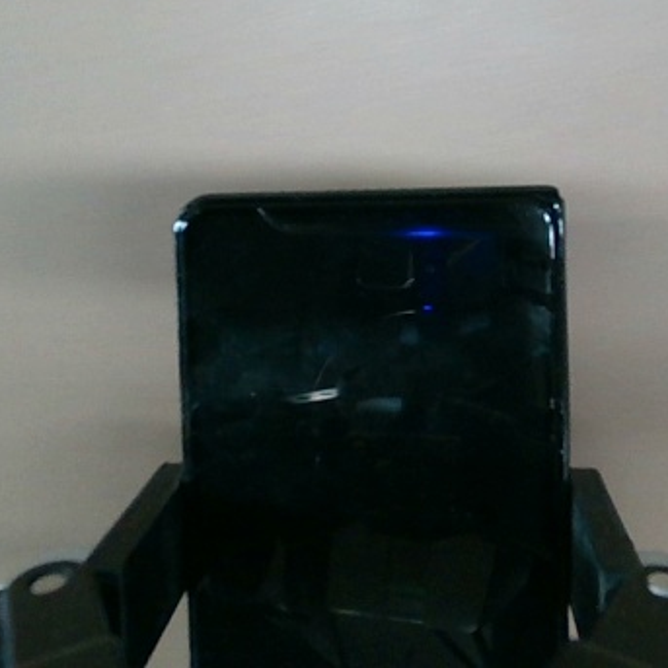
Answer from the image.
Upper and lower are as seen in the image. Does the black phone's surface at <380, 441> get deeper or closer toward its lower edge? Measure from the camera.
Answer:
deeper
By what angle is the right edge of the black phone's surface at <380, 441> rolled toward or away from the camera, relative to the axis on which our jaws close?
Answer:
2° toward
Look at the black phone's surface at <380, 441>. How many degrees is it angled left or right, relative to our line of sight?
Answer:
6° left
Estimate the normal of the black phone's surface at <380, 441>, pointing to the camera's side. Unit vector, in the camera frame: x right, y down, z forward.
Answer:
[-0.16, 0.17, -0.97]
